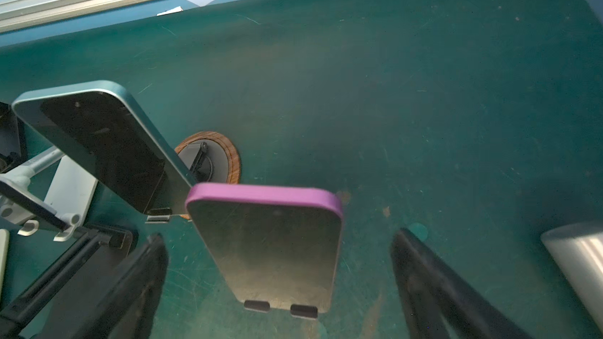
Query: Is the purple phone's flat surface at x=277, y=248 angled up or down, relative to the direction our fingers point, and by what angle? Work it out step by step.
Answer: Normal (right, down, forward): (-0.03, 0.79, -0.61)
Fingers: (-0.10, -0.64, 0.76)
Result: down by 12°
